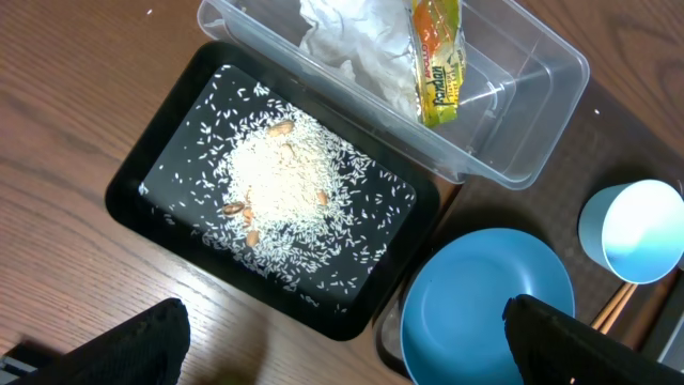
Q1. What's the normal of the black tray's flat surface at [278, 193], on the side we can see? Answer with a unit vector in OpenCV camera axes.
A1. x=0.16, y=0.08, z=-0.98

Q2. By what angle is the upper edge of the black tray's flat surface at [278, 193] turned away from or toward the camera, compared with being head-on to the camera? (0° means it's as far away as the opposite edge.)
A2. Toward by 4°.

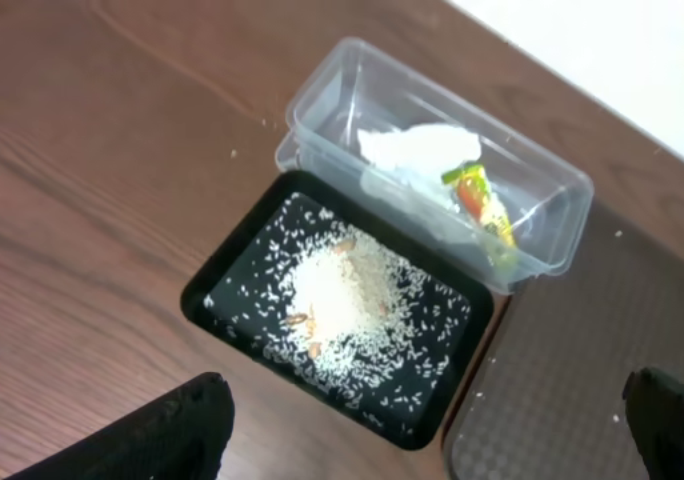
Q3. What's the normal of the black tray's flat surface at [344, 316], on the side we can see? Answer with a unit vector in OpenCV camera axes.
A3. x=0.10, y=-0.33, z=-0.94

